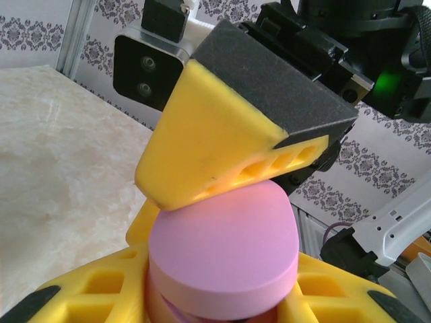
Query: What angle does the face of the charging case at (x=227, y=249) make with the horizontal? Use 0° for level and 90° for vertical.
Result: 28 degrees.
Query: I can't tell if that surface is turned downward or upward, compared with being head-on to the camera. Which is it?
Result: Upward.
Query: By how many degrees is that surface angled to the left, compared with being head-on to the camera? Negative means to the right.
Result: -4
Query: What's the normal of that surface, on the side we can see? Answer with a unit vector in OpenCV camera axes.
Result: (0.02, -0.86, -0.51)
